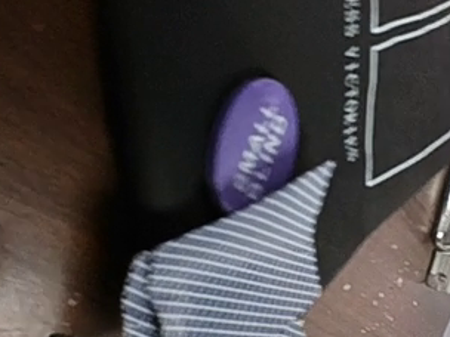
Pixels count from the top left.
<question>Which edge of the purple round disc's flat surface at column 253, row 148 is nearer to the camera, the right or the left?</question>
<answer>left</answer>
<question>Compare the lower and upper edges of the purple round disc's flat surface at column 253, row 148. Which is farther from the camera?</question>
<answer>lower</answer>
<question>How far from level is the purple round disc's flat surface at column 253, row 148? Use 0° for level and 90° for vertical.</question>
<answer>8 deg</answer>
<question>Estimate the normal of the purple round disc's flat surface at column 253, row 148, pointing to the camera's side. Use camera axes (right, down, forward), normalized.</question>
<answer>[0.78, 0.18, -0.60]</answer>
